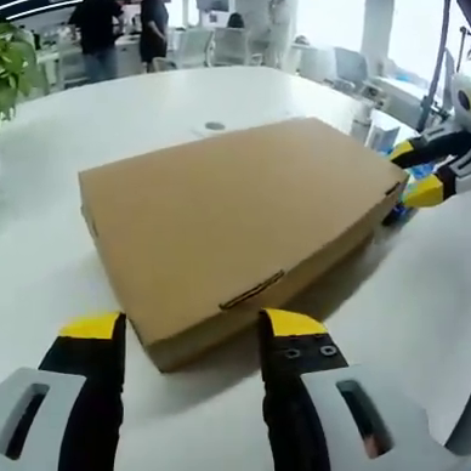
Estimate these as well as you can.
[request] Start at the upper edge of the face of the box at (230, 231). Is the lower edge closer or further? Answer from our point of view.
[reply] Closer.
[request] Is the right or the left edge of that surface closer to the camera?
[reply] Left.
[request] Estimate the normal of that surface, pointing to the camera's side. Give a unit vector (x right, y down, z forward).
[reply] [0.13, -0.67, -0.74]
